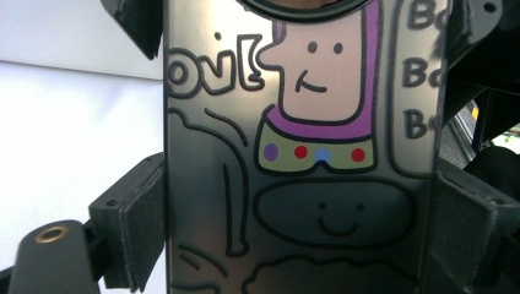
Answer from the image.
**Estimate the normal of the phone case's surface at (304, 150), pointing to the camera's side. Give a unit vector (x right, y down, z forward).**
x=-0.07, y=0.12, z=-0.99

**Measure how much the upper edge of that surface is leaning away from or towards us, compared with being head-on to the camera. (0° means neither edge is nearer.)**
towards by 8 deg

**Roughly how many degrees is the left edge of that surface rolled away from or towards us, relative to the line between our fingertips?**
away by 4 deg

